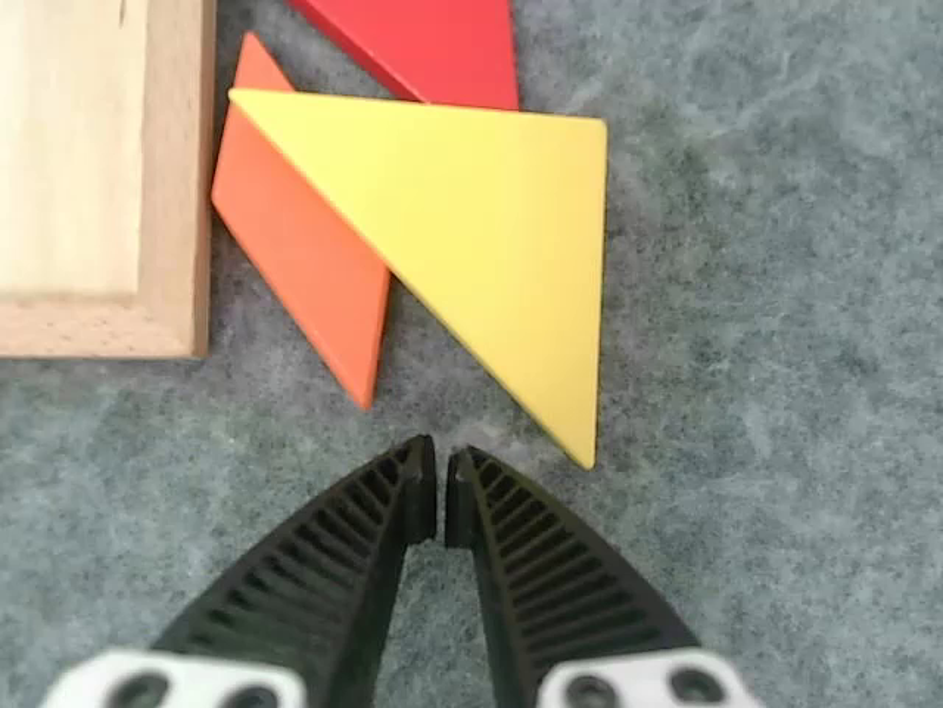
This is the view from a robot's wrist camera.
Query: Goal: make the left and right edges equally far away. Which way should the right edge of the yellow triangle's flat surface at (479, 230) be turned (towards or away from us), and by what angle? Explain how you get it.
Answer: Normal (right, down, forward): x=0.16, y=-0.01, z=-0.99
Result: Turn it 10 degrees towards us
